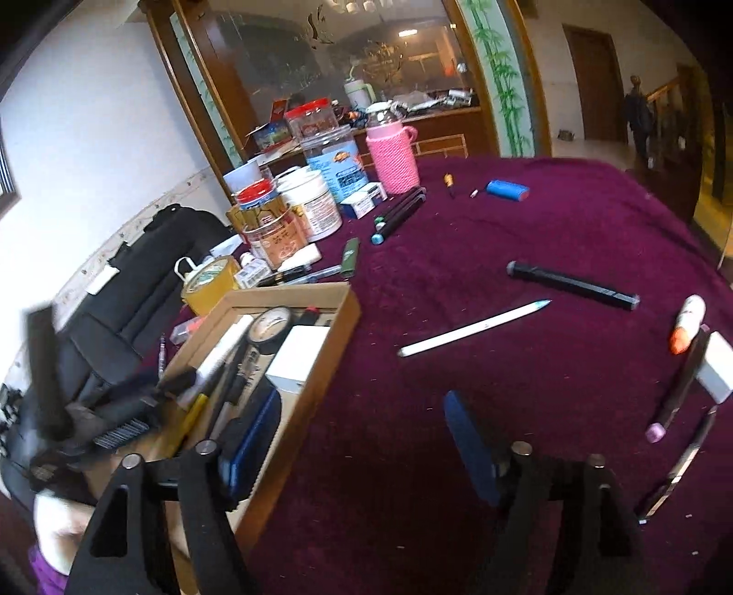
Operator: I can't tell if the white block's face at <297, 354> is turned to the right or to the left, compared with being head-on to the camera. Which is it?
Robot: Left
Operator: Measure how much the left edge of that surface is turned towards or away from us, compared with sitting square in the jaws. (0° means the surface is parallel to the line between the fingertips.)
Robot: Away by 20 degrees
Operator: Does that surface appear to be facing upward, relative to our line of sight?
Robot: Yes
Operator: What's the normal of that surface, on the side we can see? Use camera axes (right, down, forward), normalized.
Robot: x=-0.33, y=-0.73, z=-0.60
